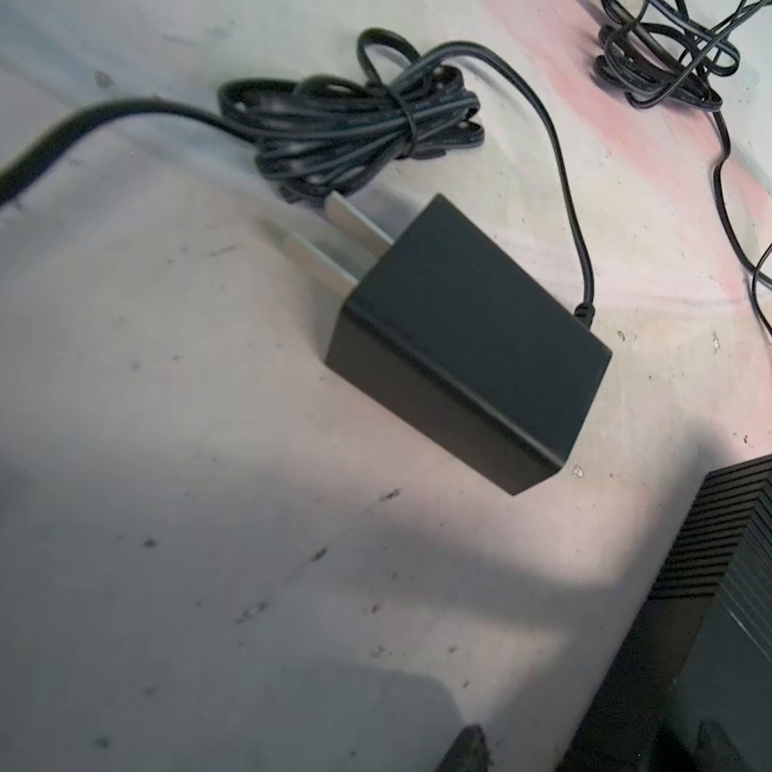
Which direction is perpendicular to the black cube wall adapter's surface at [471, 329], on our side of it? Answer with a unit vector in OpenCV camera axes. (0.21, -0.36, -0.91)
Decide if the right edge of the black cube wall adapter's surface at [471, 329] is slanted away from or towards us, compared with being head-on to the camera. away
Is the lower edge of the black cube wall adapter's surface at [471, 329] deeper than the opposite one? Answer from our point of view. no
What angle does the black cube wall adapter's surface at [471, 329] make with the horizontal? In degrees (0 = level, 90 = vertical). 1 degree
